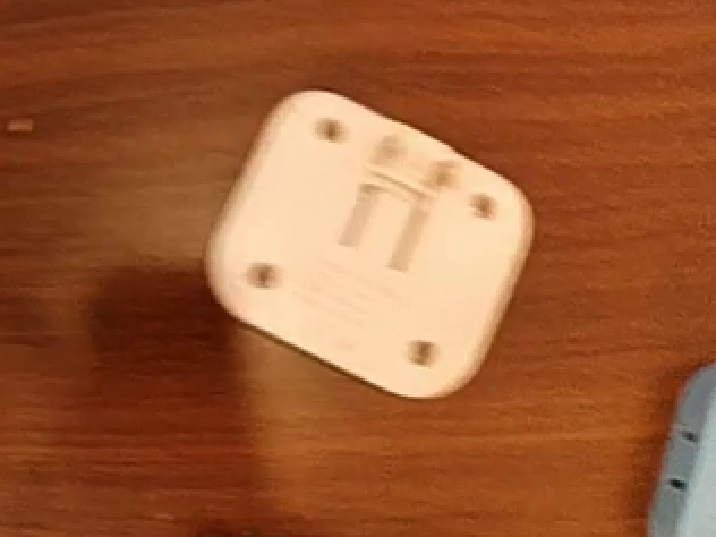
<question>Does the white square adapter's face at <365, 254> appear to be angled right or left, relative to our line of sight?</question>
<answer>right</answer>
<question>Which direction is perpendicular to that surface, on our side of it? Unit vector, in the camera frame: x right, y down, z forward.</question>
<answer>[0.21, -0.06, -0.98]</answer>
